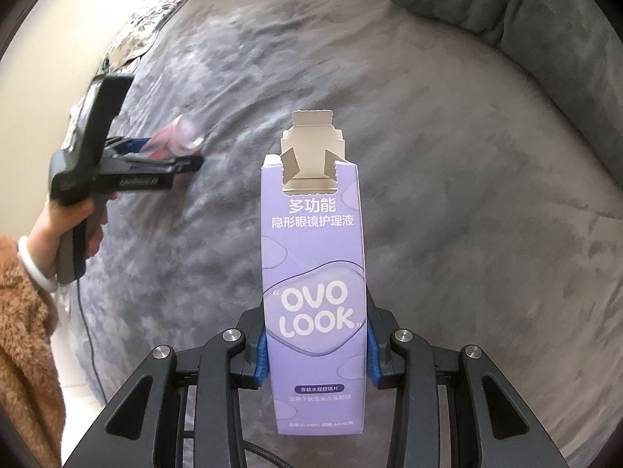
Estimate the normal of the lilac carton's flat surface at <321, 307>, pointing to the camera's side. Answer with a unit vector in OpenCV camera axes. [-0.06, -0.11, -0.99]
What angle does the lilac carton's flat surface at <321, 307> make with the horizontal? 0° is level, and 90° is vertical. 15 deg
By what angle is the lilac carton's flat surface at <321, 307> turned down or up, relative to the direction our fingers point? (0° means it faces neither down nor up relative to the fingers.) 22 deg up
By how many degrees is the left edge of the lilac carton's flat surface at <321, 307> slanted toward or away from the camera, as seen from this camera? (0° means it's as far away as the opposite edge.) 1 deg away
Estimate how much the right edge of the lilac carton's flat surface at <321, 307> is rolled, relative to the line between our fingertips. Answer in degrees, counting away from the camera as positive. -3
